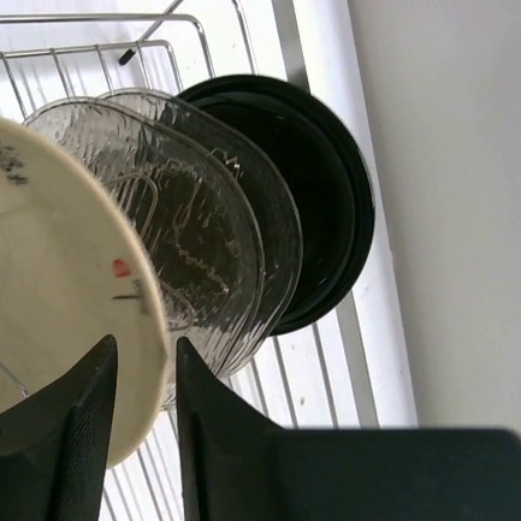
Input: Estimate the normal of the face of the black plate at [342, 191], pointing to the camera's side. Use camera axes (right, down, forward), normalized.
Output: x=-0.23, y=0.23, z=-0.95
